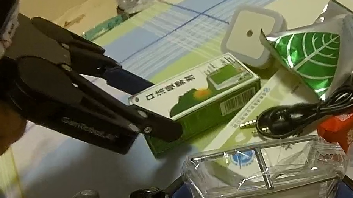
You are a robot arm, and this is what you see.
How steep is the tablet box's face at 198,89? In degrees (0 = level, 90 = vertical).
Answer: 4°.
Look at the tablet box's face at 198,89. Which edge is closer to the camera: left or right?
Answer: Right.
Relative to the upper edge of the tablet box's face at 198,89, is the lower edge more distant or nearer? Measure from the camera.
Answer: Nearer.
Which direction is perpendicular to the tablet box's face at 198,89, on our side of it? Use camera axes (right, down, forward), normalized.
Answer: [-0.23, -0.72, -0.65]
